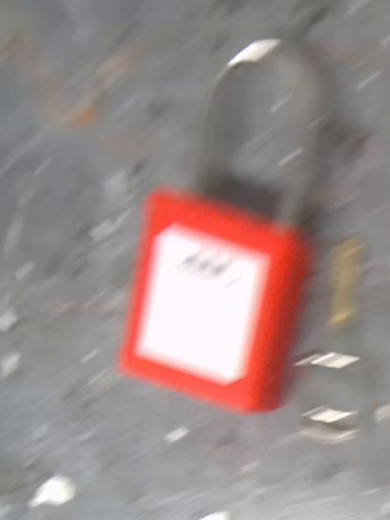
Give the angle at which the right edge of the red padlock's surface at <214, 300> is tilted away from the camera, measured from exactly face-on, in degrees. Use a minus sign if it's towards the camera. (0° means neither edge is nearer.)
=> -26
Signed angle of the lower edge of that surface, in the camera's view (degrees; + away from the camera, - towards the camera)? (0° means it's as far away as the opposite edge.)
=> -8
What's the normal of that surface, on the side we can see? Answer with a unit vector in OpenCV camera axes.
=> x=-0.46, y=-0.17, z=-0.87
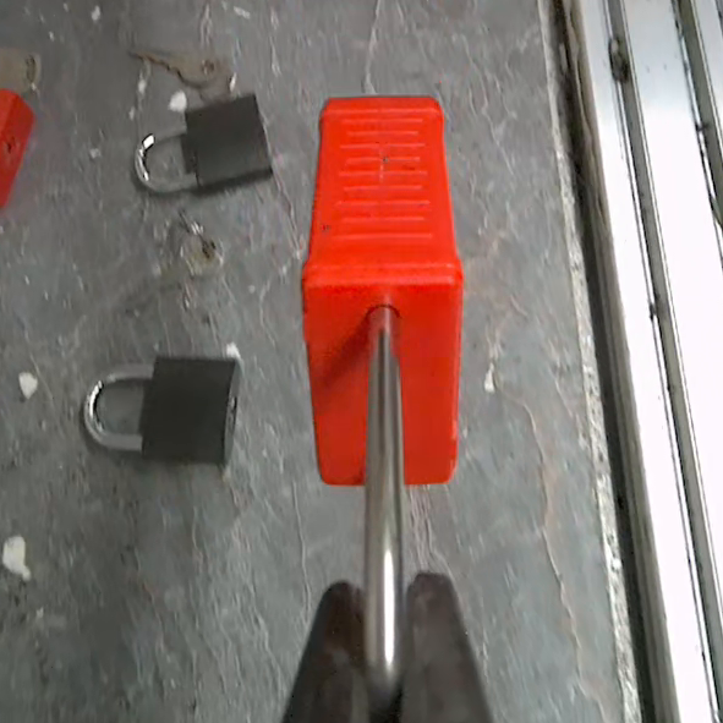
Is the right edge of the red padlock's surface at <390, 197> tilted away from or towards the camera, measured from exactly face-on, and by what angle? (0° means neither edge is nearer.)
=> Towards by 3 degrees.
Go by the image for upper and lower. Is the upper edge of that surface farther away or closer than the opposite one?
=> Farther away.
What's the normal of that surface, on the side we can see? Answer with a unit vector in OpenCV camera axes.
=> x=-0.05, y=-0.71, z=-0.70
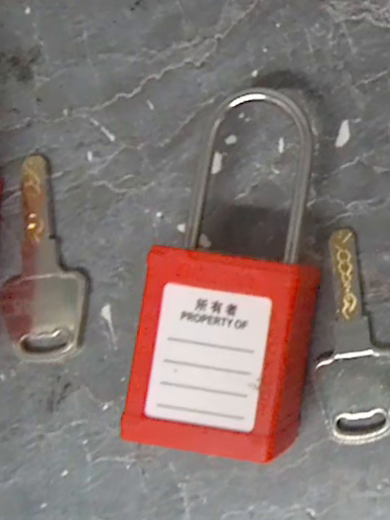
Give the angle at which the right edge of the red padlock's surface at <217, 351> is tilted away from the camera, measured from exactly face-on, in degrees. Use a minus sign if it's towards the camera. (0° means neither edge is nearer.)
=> -23
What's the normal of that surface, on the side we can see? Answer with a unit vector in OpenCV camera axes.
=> x=-0.42, y=-0.02, z=-0.91
